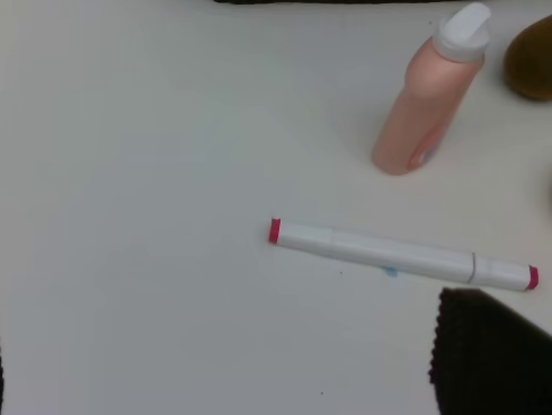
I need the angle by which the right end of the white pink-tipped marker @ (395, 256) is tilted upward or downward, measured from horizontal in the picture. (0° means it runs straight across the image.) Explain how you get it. Ends: right (537, 283); left (268, 231)
Result: down by 11°
